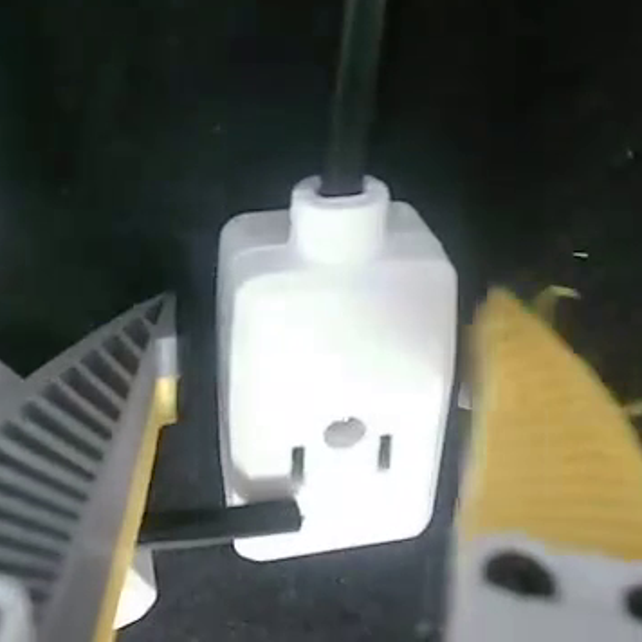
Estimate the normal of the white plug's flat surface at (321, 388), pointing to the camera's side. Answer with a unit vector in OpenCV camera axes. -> [0.15, 0.60, -0.79]
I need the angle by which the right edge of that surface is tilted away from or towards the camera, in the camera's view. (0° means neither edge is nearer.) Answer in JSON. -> {"direction": "away", "degrees": 11}
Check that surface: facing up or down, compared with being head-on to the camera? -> Down.
